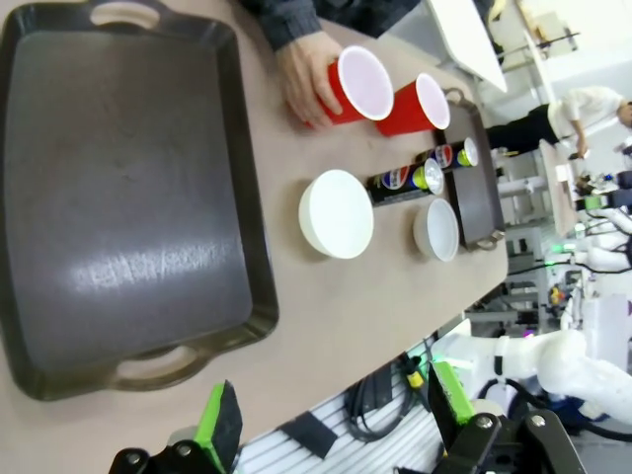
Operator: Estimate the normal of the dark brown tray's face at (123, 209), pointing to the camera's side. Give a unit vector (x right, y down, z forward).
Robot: (0.66, -0.12, -0.74)
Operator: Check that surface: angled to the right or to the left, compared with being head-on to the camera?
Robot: Right
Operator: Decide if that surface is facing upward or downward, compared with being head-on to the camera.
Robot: Up
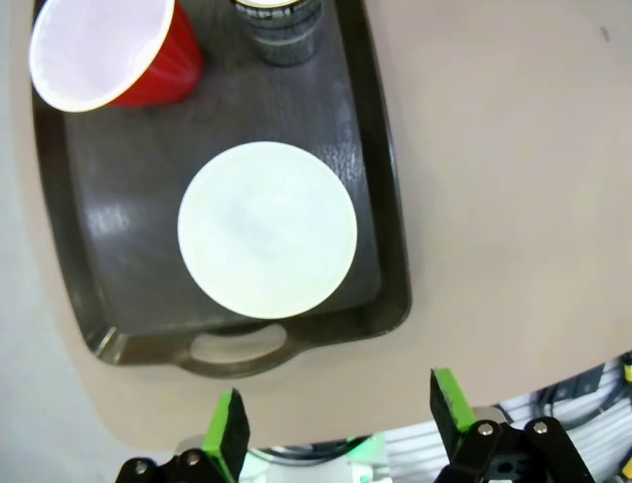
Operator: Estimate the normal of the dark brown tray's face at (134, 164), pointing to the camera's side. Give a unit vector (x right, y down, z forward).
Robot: (-0.01, 0.21, -0.98)
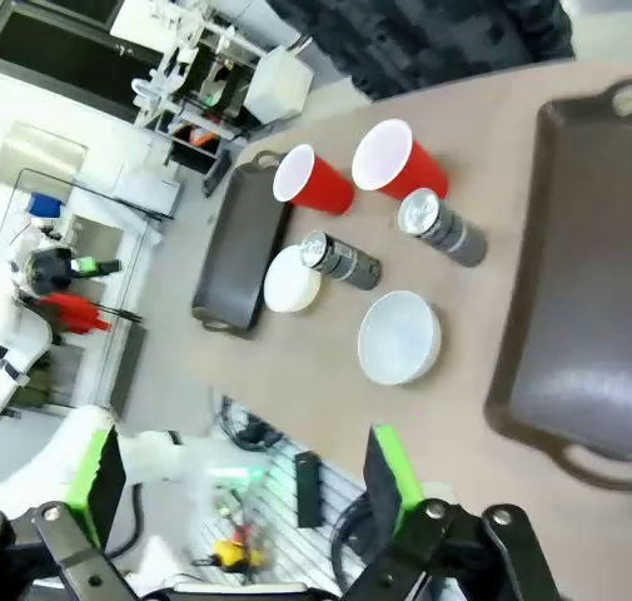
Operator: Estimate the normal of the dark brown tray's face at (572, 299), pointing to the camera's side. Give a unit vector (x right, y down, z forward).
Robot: (-0.75, -0.26, -0.61)
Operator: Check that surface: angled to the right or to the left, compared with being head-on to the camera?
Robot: Left
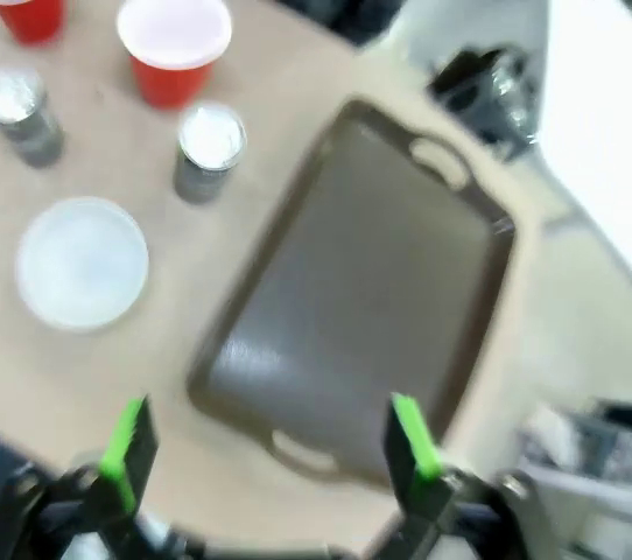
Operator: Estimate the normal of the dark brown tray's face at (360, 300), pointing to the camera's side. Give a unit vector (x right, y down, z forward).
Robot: (0.34, -0.10, -0.93)
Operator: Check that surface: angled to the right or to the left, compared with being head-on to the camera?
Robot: Right
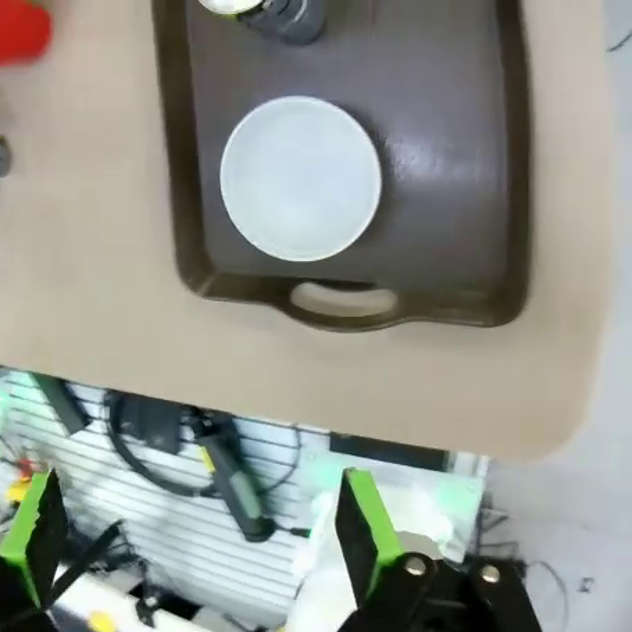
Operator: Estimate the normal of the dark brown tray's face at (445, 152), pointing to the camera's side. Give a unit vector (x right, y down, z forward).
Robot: (-0.28, 0.31, -0.91)
